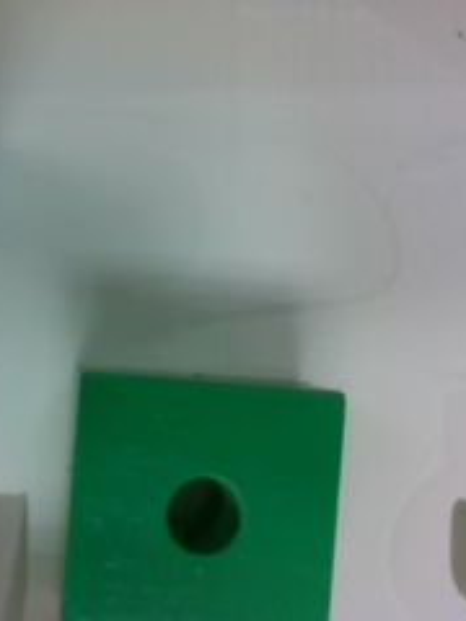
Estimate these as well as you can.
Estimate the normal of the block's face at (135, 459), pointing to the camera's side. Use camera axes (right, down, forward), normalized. [0.22, 0.02, -0.98]
